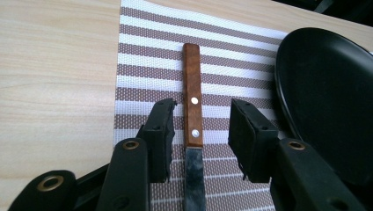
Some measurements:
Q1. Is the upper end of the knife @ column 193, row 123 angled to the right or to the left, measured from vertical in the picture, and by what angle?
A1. To the left by 1 degree

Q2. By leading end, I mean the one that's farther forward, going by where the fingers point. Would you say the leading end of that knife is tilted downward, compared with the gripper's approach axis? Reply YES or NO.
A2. NO

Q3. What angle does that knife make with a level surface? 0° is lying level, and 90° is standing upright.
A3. 2 degrees

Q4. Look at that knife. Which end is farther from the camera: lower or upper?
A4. The upper end

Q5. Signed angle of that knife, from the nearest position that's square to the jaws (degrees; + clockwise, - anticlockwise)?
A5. 0

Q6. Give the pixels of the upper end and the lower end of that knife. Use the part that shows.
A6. column 191, row 43 and column 194, row 210

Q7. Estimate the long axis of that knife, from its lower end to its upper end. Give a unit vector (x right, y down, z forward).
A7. [0.00, -0.91, 0.41]

